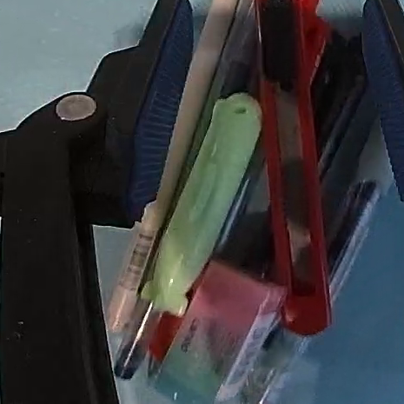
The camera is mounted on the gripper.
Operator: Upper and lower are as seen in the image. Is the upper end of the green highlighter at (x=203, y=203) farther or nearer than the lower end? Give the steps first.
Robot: Ends: upper (x=247, y=94); lower (x=158, y=309)
Axis, lower to upper (right, down, forward): (0.36, -0.91, -0.20)
Result: Nearer.
